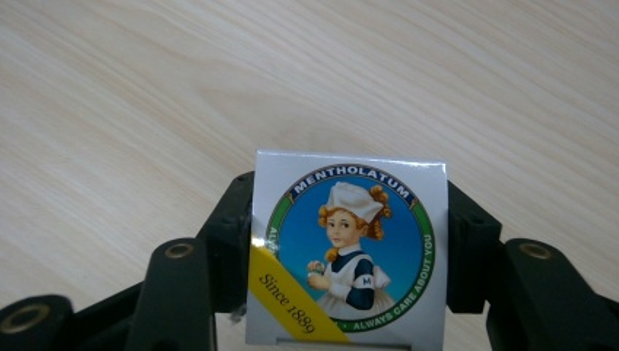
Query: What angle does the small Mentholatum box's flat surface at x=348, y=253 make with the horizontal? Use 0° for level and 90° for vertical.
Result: 3°.
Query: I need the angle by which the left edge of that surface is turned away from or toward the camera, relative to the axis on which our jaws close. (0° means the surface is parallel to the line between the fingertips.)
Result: 0°.
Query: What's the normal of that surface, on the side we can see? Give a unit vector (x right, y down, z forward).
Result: x=0.01, y=-0.14, z=-0.99
